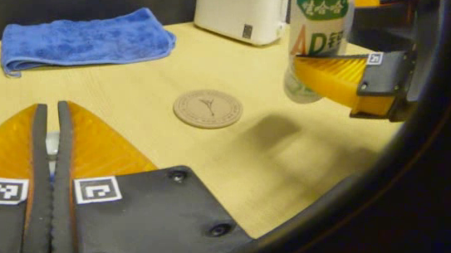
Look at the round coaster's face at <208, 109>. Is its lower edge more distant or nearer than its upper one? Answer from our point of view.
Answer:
nearer
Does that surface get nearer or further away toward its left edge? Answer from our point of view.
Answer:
nearer
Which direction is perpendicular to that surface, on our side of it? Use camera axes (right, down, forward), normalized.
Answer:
[0.22, -0.75, -0.63]
